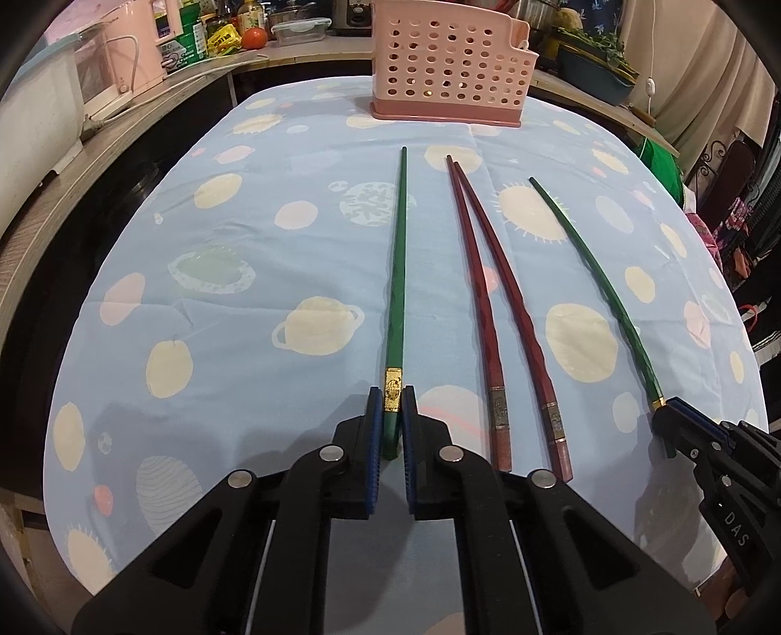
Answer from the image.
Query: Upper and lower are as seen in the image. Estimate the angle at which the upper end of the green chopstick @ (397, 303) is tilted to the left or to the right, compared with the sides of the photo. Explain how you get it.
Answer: Ends: upper (403, 146); lower (389, 459)
Result: 3° to the right
